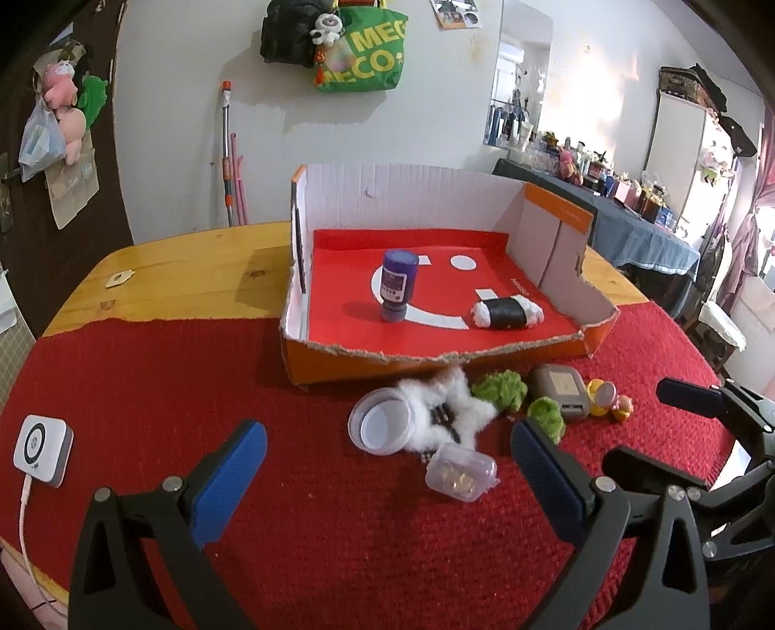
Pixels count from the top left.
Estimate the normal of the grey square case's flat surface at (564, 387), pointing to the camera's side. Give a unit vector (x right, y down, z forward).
(0.08, -0.78, -0.62)
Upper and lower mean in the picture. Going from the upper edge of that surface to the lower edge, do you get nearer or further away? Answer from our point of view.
Nearer.
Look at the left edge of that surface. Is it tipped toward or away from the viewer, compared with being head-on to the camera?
Toward.
